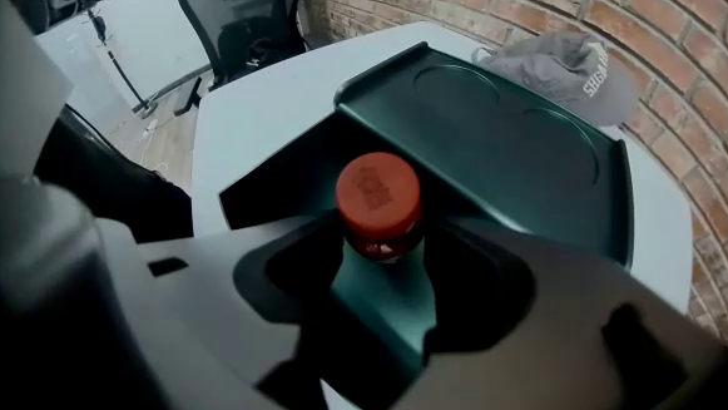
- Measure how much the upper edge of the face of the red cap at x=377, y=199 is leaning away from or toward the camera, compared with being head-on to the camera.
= 5° away
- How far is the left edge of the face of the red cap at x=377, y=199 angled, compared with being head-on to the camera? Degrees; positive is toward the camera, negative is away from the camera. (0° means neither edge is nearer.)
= -8
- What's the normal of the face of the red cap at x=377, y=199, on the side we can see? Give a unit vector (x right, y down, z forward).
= x=-0.20, y=-0.06, z=-0.98
